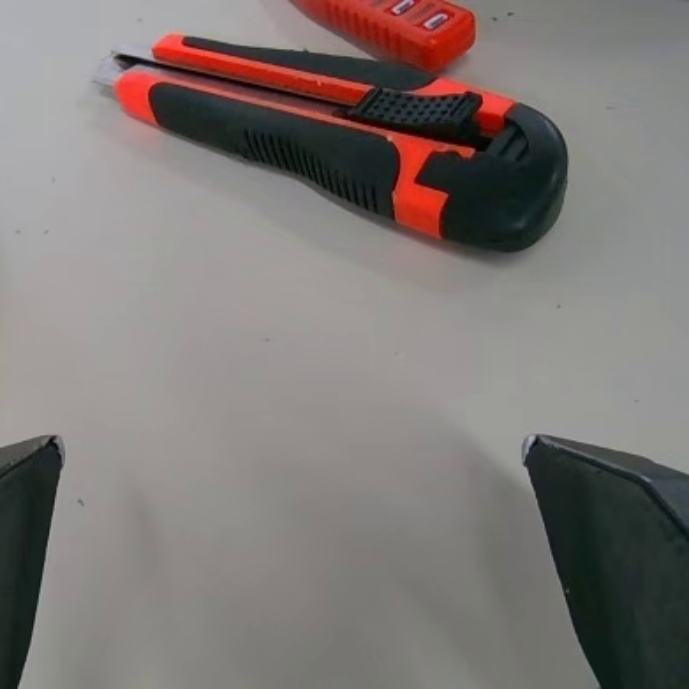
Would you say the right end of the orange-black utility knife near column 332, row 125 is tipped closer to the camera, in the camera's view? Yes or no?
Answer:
Yes.
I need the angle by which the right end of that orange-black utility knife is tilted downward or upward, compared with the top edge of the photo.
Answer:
Downward by 16°.
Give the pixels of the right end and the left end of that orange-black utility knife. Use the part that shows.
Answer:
column 565, row 195 and column 99, row 58
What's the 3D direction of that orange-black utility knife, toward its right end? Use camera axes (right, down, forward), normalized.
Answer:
x=0.79, y=0.40, z=-0.47
